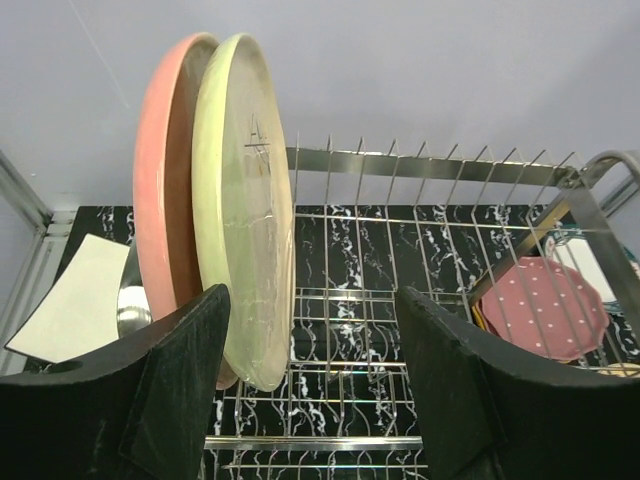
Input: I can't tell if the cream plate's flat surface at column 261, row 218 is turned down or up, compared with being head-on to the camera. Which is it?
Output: Up.
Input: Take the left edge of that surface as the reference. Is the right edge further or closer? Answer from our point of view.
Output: Further.
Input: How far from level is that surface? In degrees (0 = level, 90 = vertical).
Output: 81°.
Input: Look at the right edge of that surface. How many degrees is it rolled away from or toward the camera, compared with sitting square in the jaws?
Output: 84° away from the camera.
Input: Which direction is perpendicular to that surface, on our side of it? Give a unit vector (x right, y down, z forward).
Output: [1.00, -0.08, -0.06]
